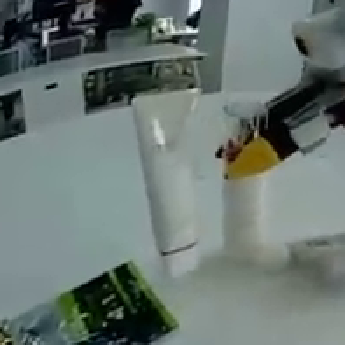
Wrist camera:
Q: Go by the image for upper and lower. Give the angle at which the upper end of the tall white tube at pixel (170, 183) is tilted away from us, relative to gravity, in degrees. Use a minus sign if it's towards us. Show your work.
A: Ends: upper (163, 92); lower (183, 273)
Axis, lower to upper (right, down, forward): (-0.11, -0.92, -0.38)
Up: (-0.09, -0.91, -0.40)
Result: 2
